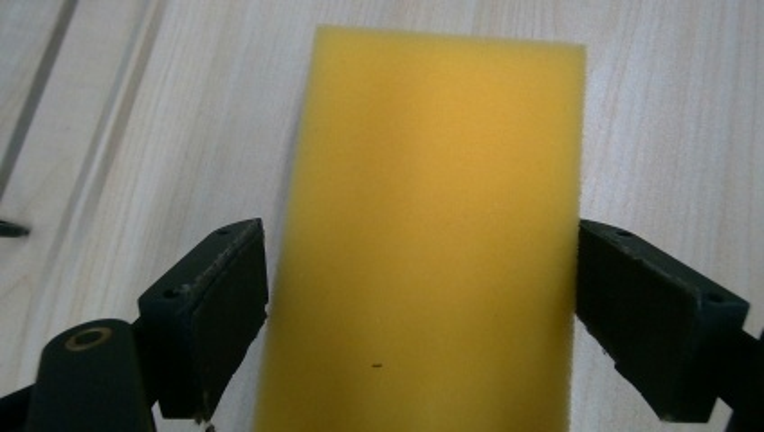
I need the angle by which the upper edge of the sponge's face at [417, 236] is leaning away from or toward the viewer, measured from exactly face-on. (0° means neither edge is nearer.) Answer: Away from the viewer by 6°
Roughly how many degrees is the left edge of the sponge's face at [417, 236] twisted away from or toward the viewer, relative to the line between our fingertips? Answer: Away from the viewer by 2°
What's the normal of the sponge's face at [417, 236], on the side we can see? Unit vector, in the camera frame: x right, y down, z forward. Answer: (-0.04, -0.16, -0.99)
